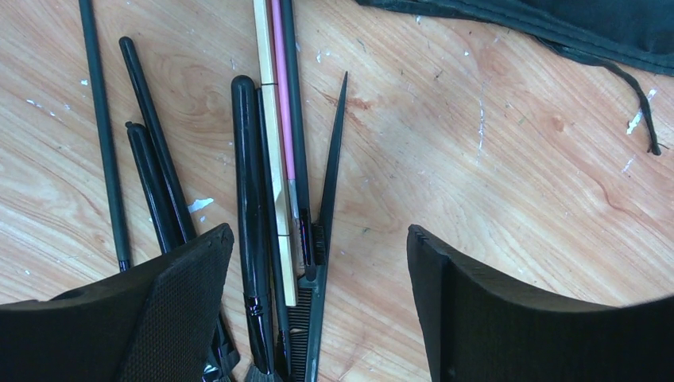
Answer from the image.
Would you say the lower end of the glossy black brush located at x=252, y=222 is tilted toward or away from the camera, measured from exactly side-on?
Away
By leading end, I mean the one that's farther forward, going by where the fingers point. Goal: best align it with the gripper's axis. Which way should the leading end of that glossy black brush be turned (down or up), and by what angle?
Turn it down by 54 degrees
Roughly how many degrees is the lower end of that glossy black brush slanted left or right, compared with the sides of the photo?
Right by 4 degrees
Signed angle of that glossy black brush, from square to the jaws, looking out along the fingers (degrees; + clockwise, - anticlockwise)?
-1
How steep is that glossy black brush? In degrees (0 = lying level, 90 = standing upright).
0 degrees
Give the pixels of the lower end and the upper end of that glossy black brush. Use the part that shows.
x=264, y=379 and x=242, y=75
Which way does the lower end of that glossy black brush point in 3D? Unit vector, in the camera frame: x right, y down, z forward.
[0.01, 0.97, 0.24]
